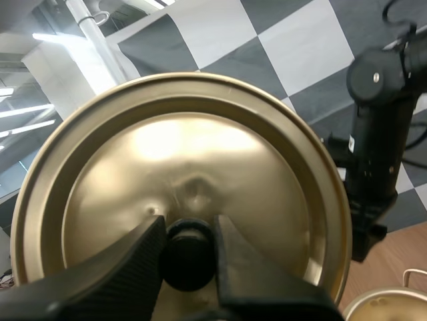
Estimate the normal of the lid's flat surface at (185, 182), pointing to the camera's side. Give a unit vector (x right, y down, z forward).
[0.05, -0.06, -1.00]
